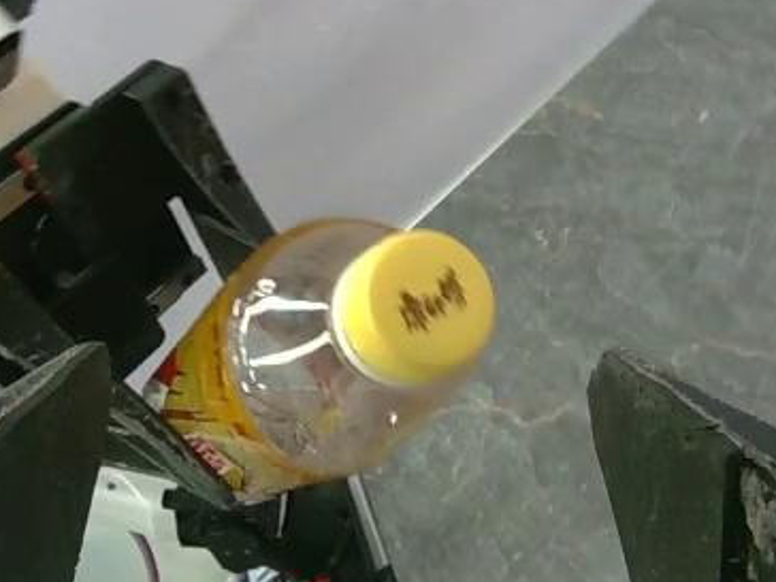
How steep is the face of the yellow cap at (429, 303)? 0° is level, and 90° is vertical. 70 degrees
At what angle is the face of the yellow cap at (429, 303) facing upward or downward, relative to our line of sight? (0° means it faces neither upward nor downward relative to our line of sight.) up by 7 degrees
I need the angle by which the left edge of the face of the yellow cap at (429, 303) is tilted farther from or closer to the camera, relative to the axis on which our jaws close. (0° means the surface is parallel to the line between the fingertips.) closer by 22 degrees
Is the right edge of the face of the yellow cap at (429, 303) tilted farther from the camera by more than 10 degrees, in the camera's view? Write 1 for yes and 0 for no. 1
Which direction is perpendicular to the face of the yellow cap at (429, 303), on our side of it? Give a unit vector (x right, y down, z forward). [0.42, -0.13, -0.90]
